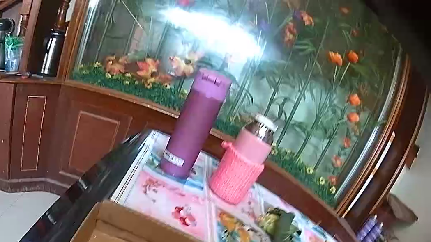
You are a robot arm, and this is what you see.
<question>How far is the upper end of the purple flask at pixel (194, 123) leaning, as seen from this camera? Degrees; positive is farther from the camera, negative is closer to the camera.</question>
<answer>-9</answer>
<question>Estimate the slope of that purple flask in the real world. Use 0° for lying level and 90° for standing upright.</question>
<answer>89°</answer>
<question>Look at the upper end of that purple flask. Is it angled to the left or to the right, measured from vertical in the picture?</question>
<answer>right</answer>
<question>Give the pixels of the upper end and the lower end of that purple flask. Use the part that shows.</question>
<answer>(216, 71) and (172, 175)</answer>
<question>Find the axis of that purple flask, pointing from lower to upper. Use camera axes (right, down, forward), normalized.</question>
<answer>[0.43, -0.90, -0.11]</answer>
